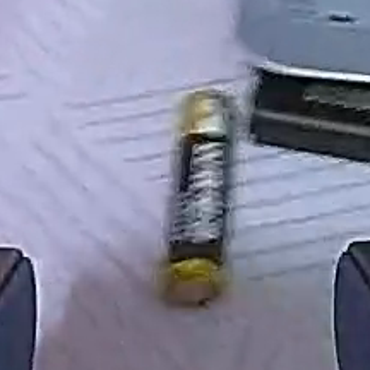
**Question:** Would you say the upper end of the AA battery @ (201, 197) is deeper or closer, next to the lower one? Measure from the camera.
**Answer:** deeper

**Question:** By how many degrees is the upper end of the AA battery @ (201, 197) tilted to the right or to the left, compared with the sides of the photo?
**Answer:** 6° to the right

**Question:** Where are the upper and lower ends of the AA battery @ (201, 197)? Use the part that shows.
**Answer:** (212, 88) and (190, 306)

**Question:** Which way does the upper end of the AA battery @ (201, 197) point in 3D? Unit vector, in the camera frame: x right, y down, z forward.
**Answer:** [0.09, -0.78, 0.61]

